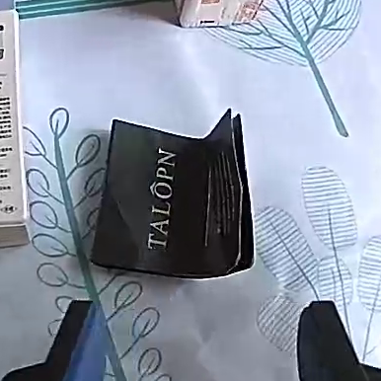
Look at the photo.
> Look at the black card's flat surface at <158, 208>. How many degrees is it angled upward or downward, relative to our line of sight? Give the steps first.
Normal (right, down, forward): x=0.13, y=-0.33, z=-0.93
Result: Up by 18 deg
